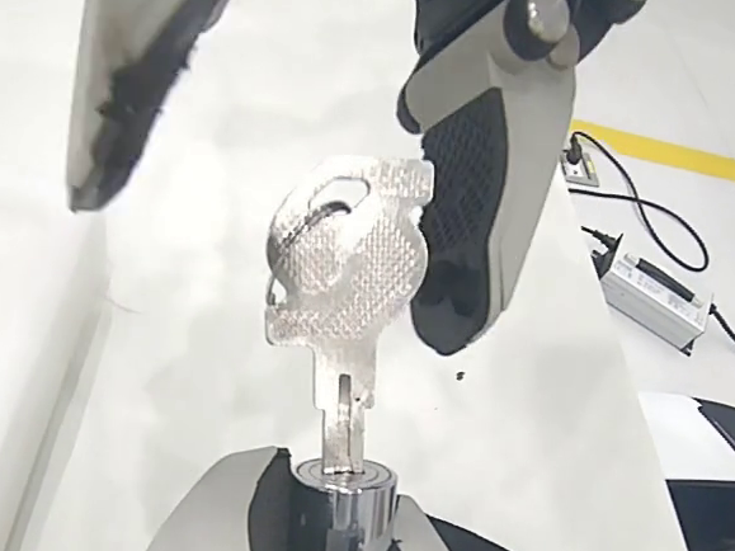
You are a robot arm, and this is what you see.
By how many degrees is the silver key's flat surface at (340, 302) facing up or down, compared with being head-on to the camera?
Down by 2°.
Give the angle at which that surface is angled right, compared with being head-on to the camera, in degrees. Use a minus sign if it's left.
2
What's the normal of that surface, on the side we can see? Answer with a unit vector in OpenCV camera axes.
(0.07, 0.00, -1.00)
